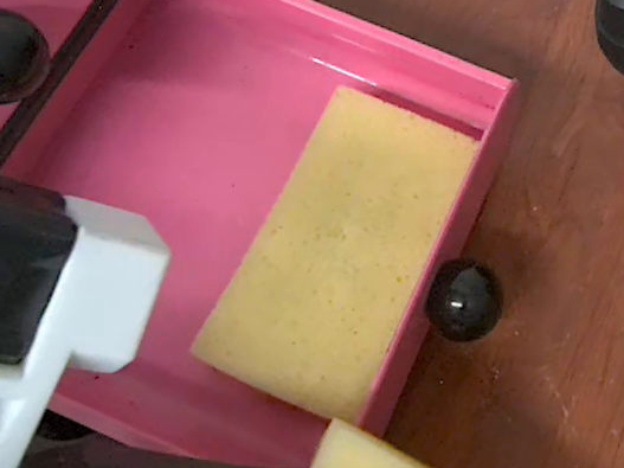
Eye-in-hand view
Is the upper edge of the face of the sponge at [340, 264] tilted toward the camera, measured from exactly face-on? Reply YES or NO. NO
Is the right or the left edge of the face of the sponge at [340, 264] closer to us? right
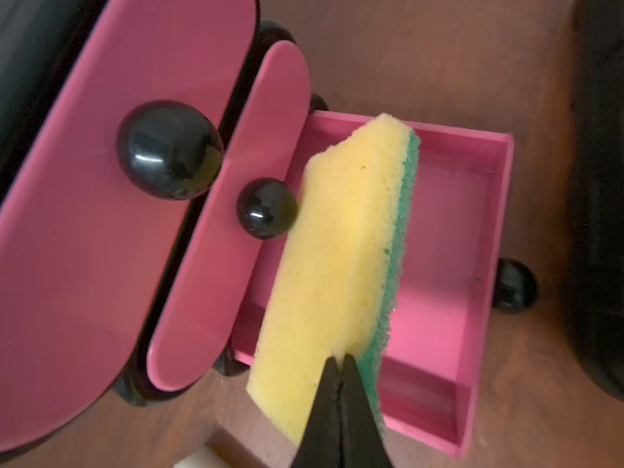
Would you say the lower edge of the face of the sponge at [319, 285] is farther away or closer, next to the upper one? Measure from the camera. closer
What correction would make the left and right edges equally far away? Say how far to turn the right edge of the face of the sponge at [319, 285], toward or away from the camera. turn it away from the camera by 55°
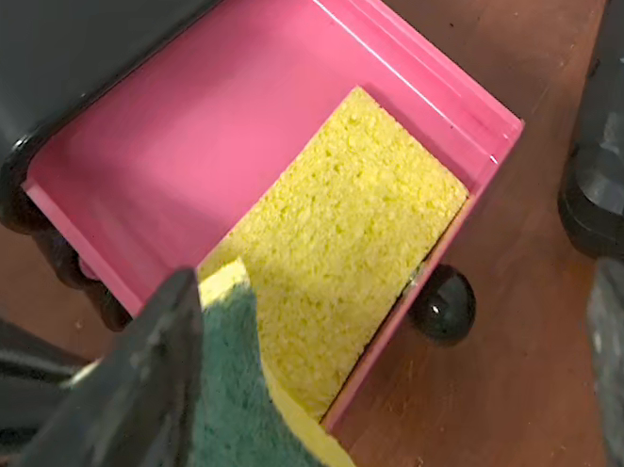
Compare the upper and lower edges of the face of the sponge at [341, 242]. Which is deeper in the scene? upper
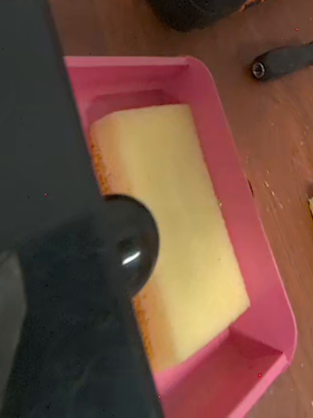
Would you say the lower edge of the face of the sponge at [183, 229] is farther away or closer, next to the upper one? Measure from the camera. closer
